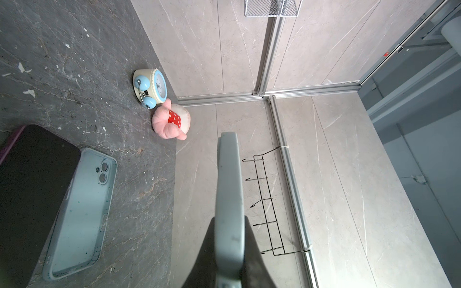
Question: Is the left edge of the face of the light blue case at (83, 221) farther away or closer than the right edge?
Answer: Closer.

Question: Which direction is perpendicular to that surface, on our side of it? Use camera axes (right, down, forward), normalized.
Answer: x=1.00, y=-0.09, z=0.00

